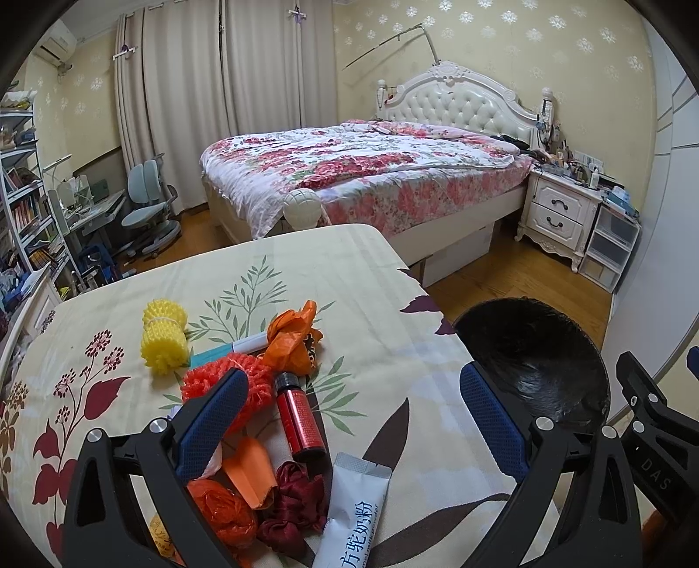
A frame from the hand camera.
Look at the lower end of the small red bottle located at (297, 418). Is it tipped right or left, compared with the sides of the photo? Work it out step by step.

Ends: lower (312, 463); upper (283, 372)
Result: right

